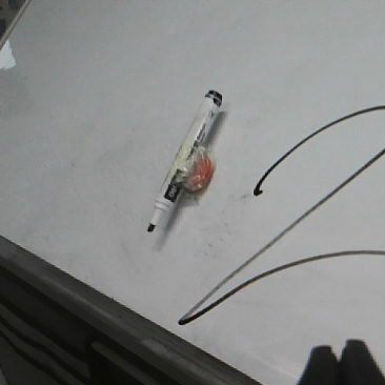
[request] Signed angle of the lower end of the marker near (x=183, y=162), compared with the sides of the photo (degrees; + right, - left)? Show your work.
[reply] Ends: lower (x=150, y=231); upper (x=217, y=92)
Result: -26
